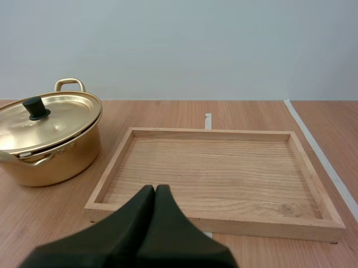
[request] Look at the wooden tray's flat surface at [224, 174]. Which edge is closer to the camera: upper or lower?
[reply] Lower.
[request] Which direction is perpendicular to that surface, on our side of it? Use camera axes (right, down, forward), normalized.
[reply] (-0.06, -0.81, -0.58)
